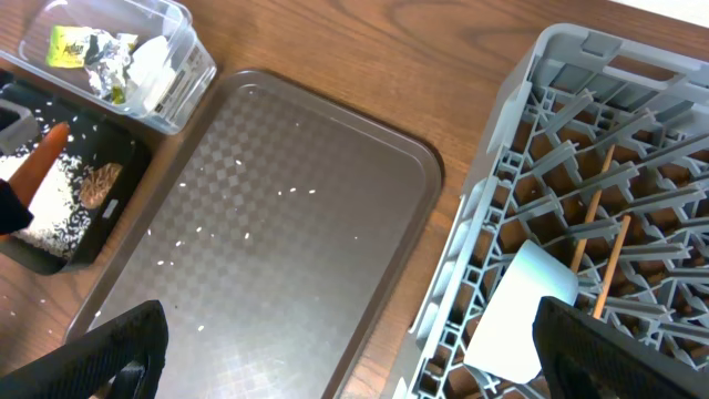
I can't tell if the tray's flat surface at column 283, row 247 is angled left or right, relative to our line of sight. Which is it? Left.
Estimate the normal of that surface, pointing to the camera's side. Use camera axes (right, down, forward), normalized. (-0.08, -0.19, -0.98)
